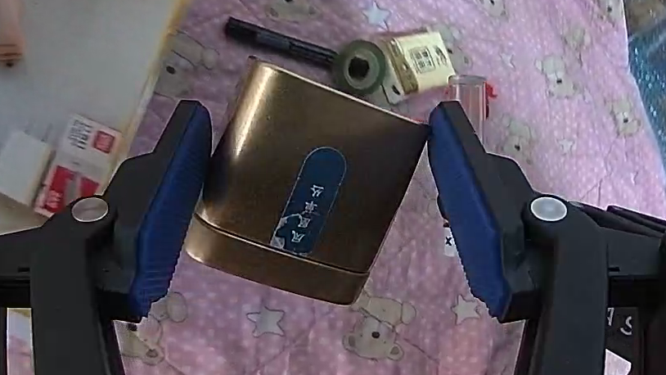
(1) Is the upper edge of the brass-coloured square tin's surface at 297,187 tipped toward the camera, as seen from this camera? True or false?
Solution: True.
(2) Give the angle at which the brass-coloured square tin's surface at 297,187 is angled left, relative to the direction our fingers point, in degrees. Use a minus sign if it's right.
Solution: -8
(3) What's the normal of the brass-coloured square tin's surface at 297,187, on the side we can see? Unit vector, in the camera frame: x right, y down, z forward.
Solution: x=0.18, y=0.29, z=-0.94
